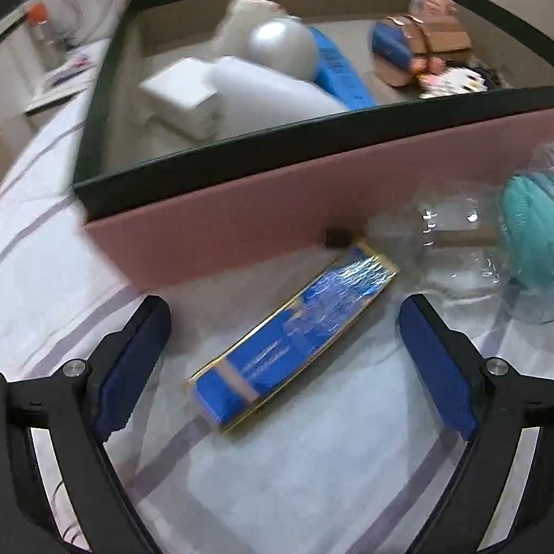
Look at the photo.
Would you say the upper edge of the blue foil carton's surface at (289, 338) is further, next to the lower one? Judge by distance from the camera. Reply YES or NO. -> YES
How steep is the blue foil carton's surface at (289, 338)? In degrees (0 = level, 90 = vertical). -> 0 deg
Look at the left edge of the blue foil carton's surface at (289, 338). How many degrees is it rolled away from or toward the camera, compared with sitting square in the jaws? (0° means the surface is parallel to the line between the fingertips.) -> Away by 3 deg
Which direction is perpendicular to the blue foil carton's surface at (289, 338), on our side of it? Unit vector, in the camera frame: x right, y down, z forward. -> [-0.05, -0.45, -0.89]
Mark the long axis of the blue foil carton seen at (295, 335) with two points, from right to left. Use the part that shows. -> (383, 254) and (201, 409)
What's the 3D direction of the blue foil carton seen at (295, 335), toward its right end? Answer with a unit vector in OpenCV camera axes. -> [0.76, -0.60, 0.26]
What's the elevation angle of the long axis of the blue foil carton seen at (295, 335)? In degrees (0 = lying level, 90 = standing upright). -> 0 deg
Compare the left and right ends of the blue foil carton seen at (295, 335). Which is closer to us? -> Left
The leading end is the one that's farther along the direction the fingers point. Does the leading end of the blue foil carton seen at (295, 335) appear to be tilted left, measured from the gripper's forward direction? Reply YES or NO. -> NO
